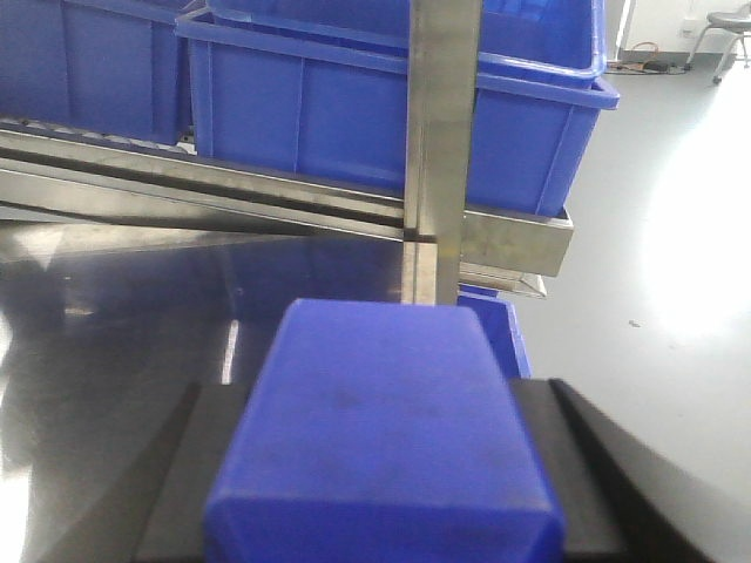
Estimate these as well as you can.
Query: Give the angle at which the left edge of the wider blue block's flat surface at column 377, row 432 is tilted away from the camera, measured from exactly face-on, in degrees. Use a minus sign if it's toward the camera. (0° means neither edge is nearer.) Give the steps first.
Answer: Normal (right, down, forward): x=0.00, y=-0.90, z=-0.44
Result: 0
